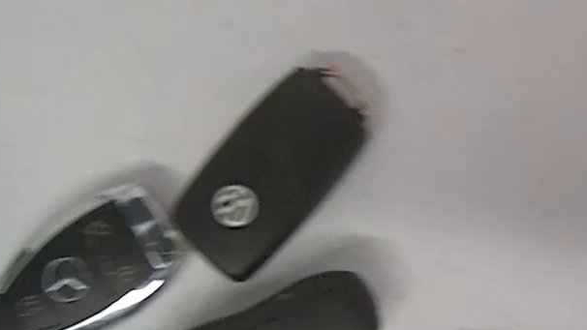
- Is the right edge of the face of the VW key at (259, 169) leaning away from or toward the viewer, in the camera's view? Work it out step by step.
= Normal (right, down, forward): (-0.14, -0.20, -0.97)
Result: Toward
